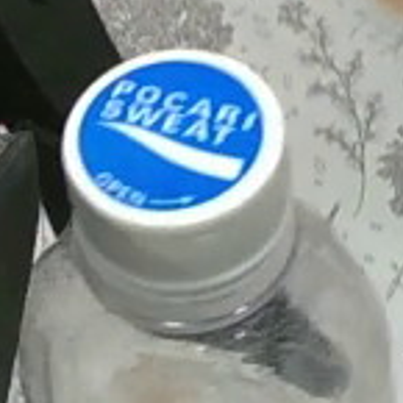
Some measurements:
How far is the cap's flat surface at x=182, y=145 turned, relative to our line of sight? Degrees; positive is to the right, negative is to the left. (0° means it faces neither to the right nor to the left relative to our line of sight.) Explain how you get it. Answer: Normal (right, down, forward): [-0.07, -0.56, -0.82]
Result: -6
